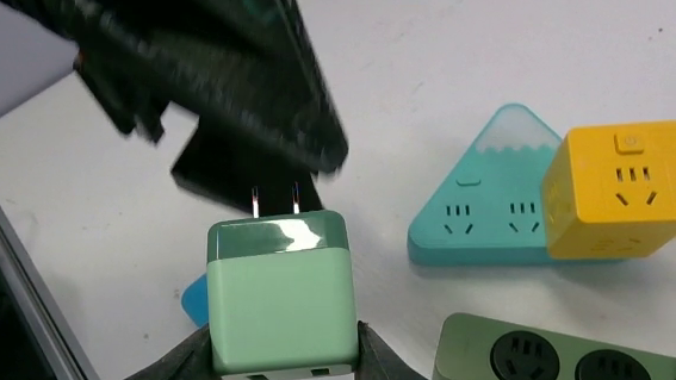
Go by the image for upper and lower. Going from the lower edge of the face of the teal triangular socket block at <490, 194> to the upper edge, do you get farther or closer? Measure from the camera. farther
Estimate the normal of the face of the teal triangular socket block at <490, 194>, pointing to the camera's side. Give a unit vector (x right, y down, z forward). (-0.15, -0.51, -0.85)
